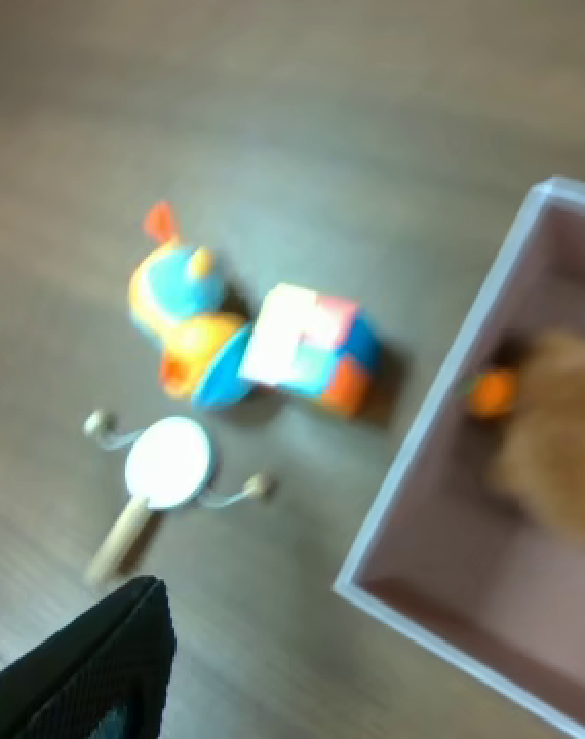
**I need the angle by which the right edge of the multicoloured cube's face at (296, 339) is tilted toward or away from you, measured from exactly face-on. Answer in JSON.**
{"direction": "toward", "degrees": 22}

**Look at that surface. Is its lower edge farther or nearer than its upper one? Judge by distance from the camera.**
Nearer.

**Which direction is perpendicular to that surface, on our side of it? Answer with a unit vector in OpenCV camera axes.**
x=-0.37, y=-0.23, z=-0.90

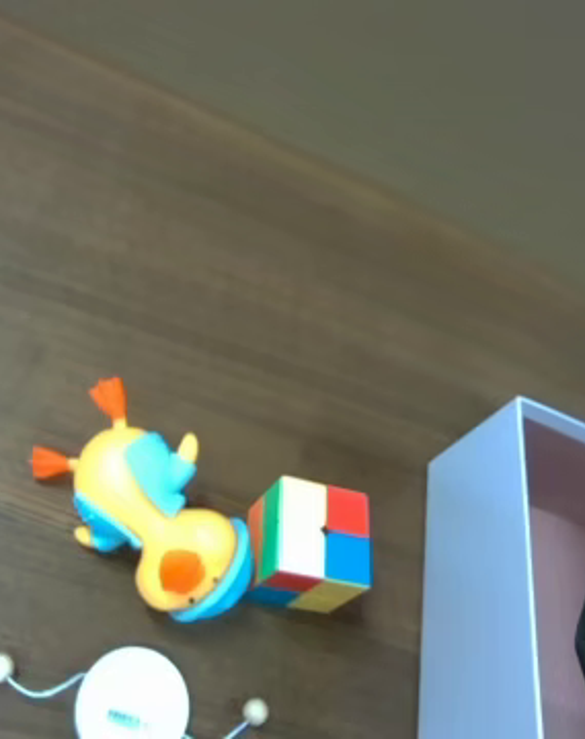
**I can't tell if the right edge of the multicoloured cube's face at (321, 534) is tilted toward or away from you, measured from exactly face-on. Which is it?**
Away.

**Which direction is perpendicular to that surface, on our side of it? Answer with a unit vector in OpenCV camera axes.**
x=0.38, y=-0.53, z=-0.76

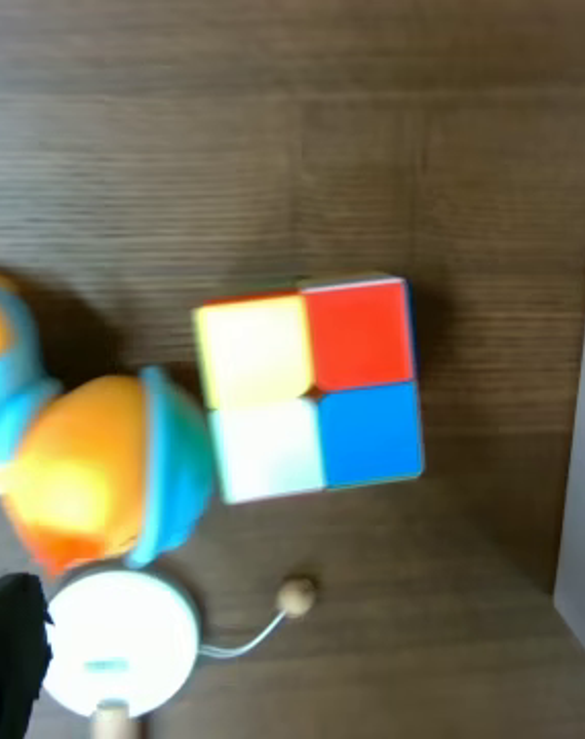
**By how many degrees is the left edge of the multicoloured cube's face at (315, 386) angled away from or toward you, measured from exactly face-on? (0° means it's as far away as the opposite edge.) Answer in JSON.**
{"direction": "toward", "degrees": 2}

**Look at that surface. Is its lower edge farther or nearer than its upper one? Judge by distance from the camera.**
Farther.

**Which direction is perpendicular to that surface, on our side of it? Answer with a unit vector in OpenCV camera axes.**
x=0.00, y=0.21, z=-0.98

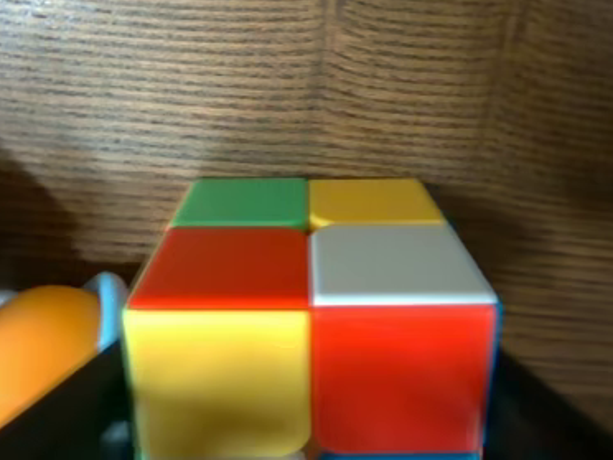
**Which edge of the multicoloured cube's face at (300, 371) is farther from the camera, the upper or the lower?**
Lower.

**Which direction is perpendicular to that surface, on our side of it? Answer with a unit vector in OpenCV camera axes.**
x=0.01, y=0.39, z=-0.92

